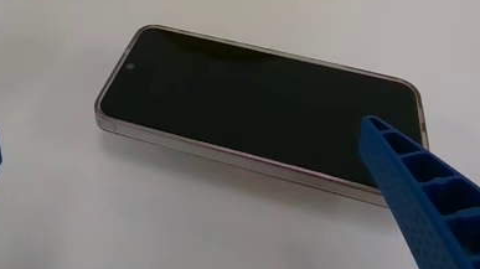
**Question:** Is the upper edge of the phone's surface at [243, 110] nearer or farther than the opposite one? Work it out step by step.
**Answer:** Normal (right, down, forward): [0.13, -0.65, -0.75]
Result: farther

